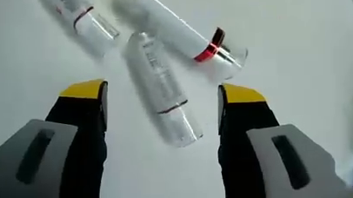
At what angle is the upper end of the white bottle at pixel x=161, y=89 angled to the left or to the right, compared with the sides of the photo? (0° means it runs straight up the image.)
24 deg to the left
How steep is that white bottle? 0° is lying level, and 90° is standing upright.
3 deg
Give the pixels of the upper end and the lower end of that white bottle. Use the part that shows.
x=137, y=31 and x=187, y=144
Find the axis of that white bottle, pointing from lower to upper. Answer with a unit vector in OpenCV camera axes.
(-0.40, -0.91, -0.15)
